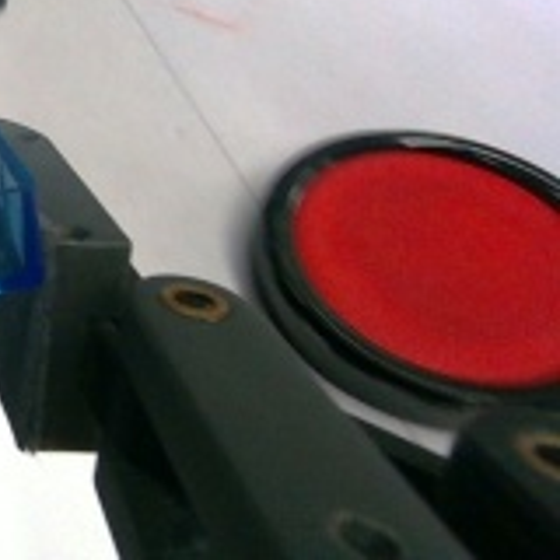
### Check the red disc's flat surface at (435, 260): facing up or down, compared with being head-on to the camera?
Up.

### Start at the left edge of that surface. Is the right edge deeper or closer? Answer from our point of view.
Deeper.

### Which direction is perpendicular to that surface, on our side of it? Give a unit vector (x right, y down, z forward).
[0.27, -0.46, -0.84]

